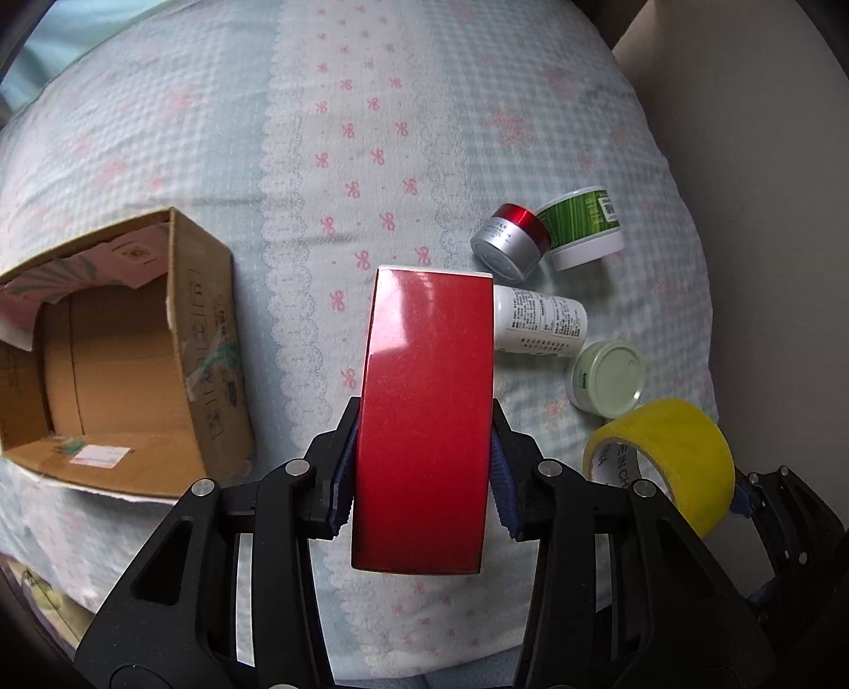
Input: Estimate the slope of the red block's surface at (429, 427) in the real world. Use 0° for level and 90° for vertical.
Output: 18 degrees
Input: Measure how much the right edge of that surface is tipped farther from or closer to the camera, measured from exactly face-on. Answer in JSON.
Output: {"direction": "farther", "degrees": 5}
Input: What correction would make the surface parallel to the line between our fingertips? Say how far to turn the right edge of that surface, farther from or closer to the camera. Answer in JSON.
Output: {"turn": "closer", "degrees": 3}
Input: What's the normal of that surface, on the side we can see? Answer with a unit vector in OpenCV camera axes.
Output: [0.07, -0.25, -0.96]
